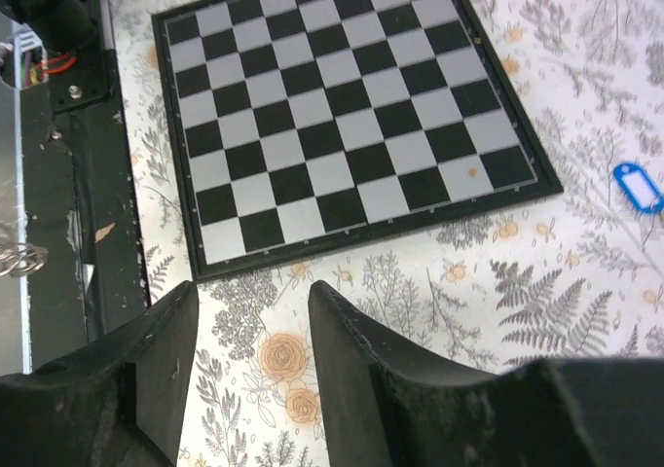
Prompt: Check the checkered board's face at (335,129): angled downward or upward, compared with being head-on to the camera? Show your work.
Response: Normal (right, down, forward): (0.00, -0.30, -0.95)
Result: upward

